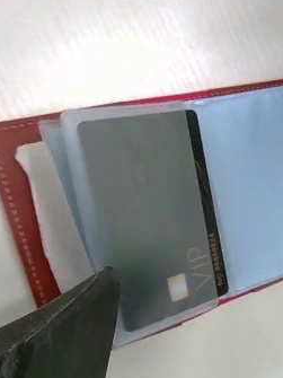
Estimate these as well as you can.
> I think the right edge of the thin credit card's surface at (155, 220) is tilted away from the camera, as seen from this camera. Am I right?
Yes.
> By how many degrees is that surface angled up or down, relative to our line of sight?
1° up.
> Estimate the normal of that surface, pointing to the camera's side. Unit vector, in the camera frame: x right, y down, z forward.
[0.36, -0.08, -0.93]
